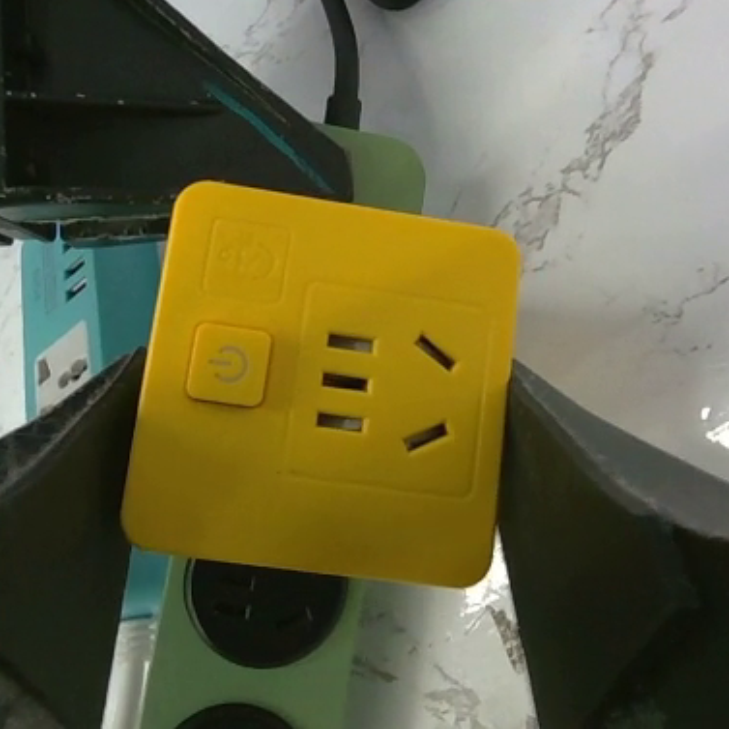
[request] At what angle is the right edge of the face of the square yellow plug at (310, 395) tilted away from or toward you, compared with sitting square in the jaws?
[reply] away from me by 5°
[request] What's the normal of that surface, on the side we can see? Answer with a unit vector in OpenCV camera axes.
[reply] x=0.13, y=-0.02, z=-0.99
